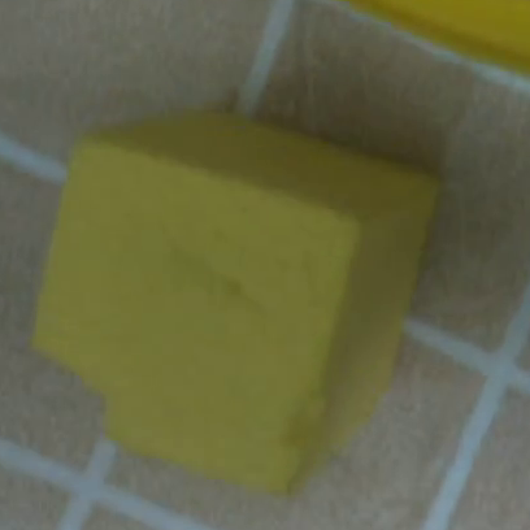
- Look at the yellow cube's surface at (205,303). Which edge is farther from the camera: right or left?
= the left edge
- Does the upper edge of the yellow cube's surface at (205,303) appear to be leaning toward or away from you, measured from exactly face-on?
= toward me
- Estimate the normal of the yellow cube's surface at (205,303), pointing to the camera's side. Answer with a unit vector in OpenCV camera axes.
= (-0.42, 0.21, -0.88)
